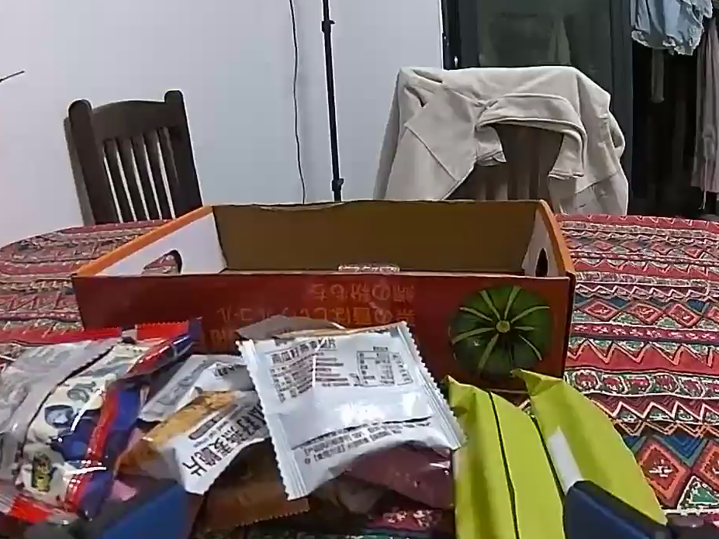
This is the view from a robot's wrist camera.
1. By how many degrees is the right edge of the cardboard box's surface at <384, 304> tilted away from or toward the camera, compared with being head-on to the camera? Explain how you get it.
Normal (right, down, forward): [-0.22, 0.33, -0.92]
Result: 11° toward
